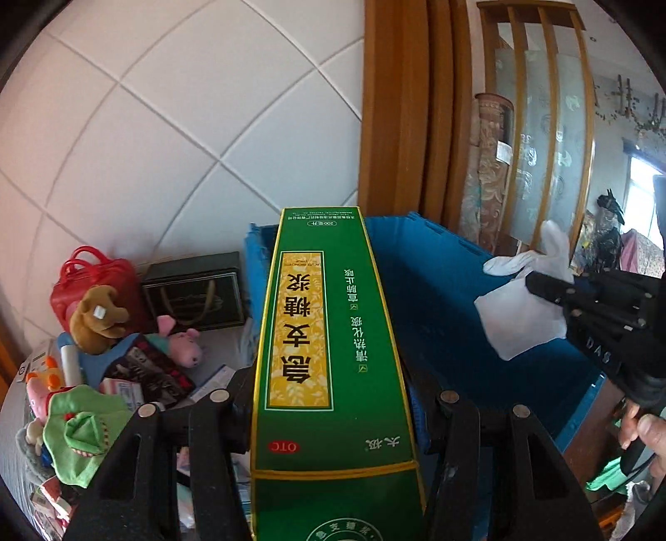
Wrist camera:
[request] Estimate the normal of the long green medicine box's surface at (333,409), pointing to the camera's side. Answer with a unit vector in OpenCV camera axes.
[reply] [0.04, -0.75, -0.66]
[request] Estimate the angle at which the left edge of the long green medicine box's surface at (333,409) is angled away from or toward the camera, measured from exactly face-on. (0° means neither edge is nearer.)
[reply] 3 degrees toward.
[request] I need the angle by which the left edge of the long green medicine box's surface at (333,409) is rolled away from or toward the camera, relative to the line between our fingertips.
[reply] 2 degrees toward.
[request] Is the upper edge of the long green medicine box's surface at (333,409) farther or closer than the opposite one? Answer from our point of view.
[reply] Farther.
